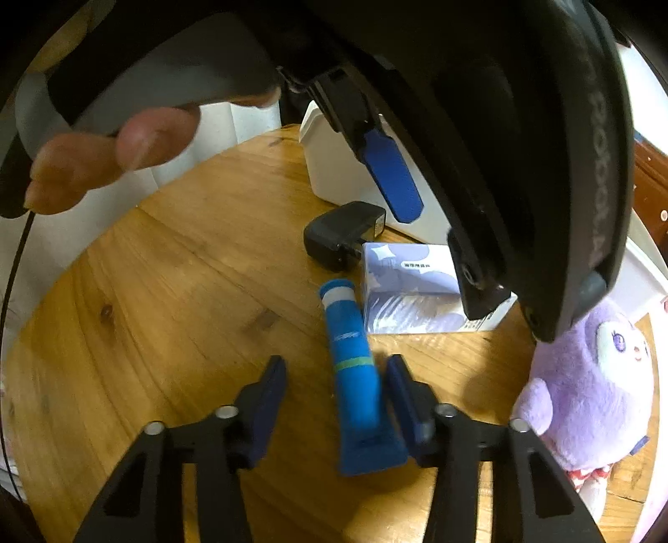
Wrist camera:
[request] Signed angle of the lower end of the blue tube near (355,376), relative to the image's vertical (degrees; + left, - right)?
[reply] -13
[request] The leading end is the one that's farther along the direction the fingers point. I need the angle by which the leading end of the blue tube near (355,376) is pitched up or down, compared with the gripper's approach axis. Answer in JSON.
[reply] {"direction": "up", "degrees": 35}
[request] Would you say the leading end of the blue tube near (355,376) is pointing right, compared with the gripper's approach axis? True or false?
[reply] False.
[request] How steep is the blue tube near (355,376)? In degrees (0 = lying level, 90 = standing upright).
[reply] 2°.
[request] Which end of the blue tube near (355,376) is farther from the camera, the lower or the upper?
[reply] The upper end.
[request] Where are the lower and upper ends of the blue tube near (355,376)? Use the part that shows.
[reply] (377,471) and (333,279)
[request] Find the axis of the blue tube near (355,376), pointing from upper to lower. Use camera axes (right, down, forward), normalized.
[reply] [0.16, 0.69, -0.70]
